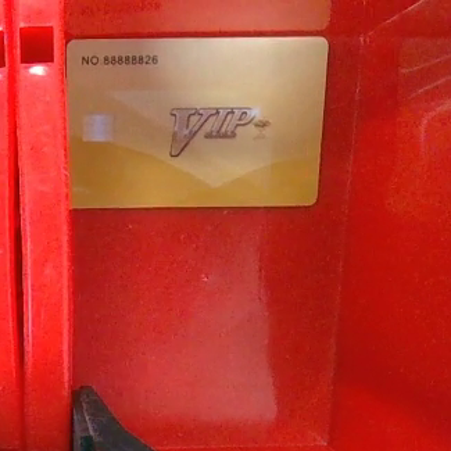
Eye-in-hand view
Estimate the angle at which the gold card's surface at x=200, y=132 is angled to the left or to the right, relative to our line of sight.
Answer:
to the right by 16°
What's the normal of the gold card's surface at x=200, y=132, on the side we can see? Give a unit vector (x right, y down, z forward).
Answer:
(0.31, 0.05, -0.95)
